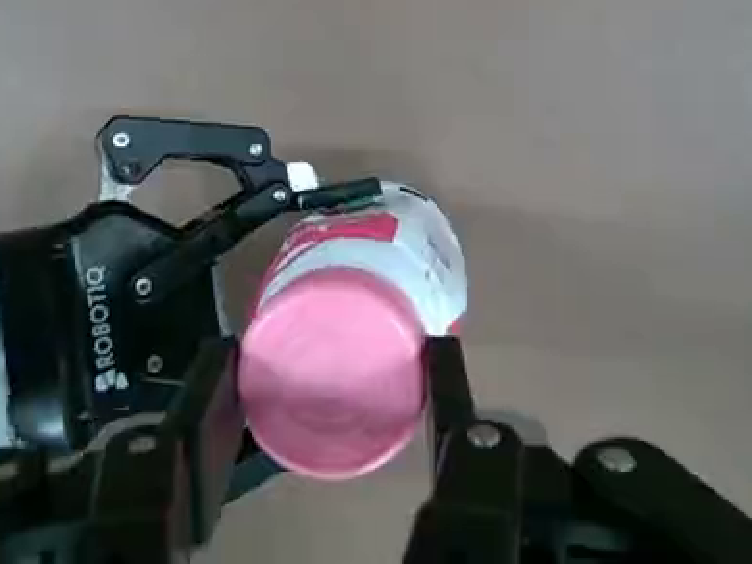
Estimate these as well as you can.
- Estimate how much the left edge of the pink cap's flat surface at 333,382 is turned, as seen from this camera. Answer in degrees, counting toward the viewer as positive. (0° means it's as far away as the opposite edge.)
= -5
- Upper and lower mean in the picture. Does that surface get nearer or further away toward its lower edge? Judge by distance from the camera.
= Further away
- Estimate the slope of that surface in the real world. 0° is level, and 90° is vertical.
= 4°
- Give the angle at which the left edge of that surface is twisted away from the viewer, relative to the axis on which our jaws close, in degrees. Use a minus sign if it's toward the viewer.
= 1
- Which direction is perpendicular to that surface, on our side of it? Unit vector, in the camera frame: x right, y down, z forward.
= [-0.03, 0.13, -0.99]
